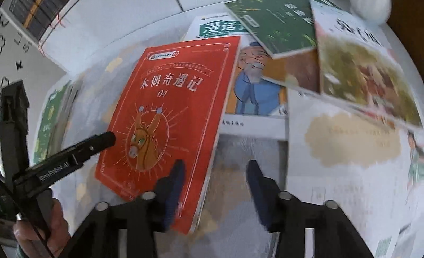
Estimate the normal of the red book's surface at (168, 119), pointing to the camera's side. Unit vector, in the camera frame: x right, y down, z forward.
[-0.32, -0.33, -0.89]

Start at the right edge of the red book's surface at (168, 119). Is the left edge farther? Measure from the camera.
Yes.

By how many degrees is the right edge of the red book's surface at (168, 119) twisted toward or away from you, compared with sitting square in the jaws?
18° toward.

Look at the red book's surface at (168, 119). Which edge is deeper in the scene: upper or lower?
Upper.

